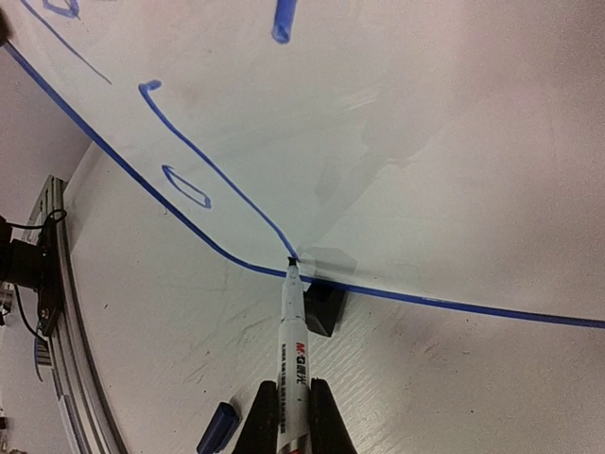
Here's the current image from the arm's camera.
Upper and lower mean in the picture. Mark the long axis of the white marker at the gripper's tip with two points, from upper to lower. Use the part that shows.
(292, 258) and (292, 453)

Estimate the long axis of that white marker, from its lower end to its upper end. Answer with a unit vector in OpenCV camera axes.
[-0.02, -0.58, 0.82]

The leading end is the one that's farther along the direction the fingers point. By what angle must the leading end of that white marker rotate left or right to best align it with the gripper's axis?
0 degrees.

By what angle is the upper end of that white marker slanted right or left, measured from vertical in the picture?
0 degrees.

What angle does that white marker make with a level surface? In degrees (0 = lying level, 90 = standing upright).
27 degrees.

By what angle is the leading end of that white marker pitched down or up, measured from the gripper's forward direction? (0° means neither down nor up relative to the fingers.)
Up by 9 degrees.

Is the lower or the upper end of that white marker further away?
Upper.

